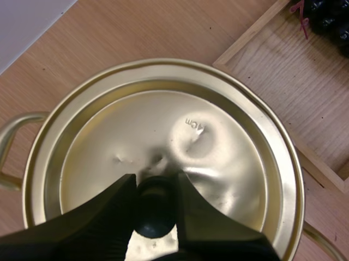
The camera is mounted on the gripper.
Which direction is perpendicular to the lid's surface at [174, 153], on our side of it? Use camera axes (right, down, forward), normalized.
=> (-0.06, 0.01, -1.00)
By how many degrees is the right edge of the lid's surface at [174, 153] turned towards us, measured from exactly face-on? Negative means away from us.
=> 3
